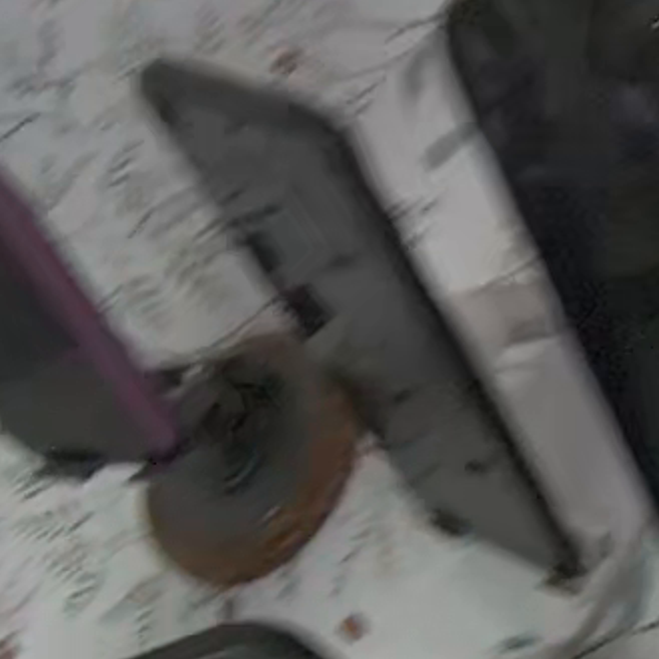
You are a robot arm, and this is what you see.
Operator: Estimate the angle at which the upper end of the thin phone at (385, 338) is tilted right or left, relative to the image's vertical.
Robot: 33° left
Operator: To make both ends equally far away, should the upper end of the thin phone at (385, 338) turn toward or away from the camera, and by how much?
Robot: Turn it 32° away from the camera
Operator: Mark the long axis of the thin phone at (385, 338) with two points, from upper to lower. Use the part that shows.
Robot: (186, 37) and (553, 591)
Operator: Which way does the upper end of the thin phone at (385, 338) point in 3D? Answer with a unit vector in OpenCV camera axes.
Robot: (-0.51, -0.71, -0.49)
